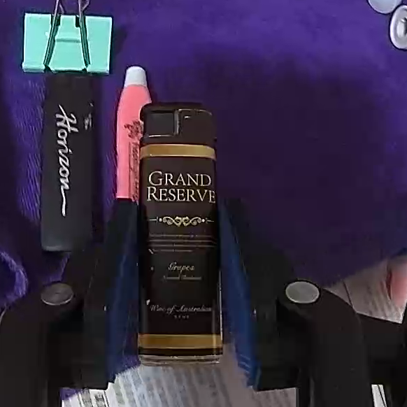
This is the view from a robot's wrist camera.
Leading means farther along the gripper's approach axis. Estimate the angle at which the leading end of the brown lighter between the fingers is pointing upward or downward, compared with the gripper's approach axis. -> Upward by 47°
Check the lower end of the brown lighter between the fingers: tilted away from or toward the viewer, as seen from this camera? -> Toward the viewer
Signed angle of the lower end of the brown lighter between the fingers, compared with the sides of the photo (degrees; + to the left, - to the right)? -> -2
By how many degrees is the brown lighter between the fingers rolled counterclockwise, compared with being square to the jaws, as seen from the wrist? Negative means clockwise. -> 3
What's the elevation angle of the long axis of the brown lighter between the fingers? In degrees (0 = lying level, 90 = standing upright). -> 4°
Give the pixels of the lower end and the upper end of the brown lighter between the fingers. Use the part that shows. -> <182, 361> and <172, 101>
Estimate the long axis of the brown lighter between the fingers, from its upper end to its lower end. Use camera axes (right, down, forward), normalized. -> x=0.06, y=0.97, z=-0.24
